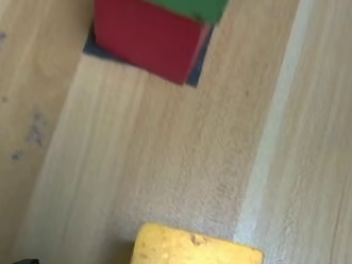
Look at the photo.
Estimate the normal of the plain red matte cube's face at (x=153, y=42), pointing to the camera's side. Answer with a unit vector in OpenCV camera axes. (-0.36, 0.84, -0.41)
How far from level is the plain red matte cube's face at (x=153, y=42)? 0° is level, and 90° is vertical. 88°
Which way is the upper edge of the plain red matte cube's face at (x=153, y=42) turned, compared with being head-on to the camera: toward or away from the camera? Toward
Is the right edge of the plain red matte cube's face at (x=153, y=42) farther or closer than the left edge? Closer
